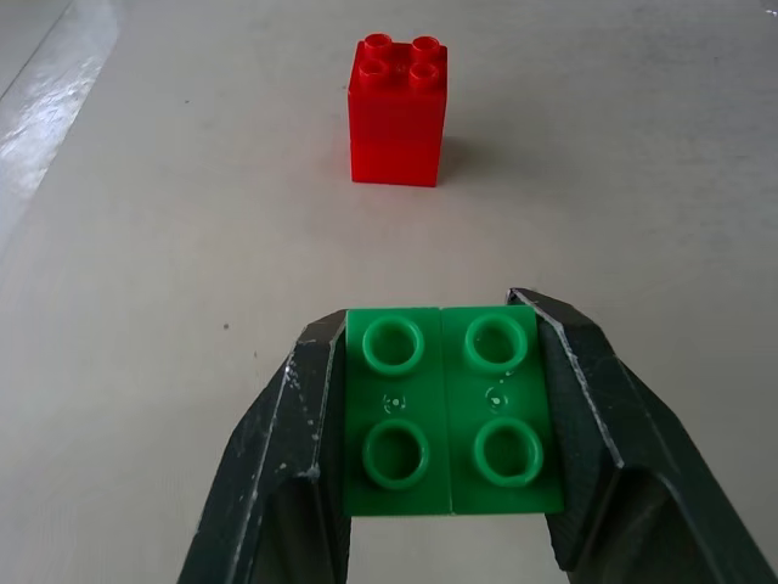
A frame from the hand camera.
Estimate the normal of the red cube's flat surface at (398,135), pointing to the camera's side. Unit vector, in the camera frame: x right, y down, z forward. x=-0.11, y=0.76, z=-0.64
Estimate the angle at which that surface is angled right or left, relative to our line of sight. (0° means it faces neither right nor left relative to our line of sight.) 7 deg left
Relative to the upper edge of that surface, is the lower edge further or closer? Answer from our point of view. further
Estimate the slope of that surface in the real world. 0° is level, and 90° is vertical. 82 deg
